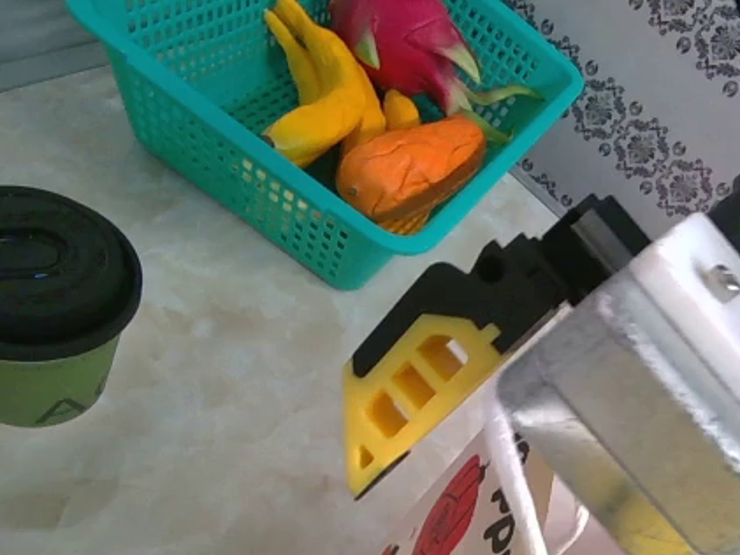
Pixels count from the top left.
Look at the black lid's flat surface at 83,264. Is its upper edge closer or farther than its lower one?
Farther
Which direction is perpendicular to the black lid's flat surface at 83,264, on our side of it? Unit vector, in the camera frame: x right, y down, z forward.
(0.32, -0.58, -0.75)
